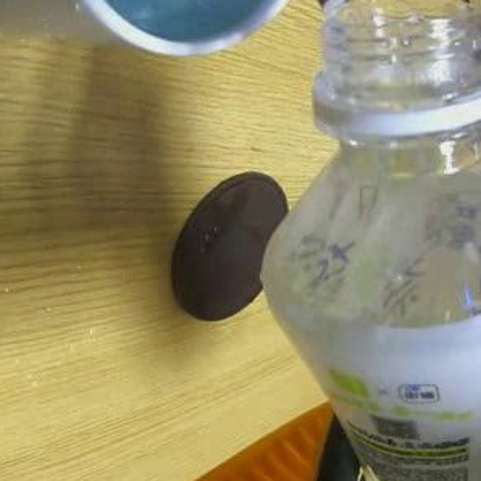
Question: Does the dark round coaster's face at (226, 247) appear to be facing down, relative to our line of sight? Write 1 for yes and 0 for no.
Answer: 1

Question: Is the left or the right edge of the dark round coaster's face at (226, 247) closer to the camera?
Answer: Left

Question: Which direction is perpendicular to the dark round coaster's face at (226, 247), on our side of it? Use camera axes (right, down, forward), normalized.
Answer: [0.78, 0.32, -0.54]

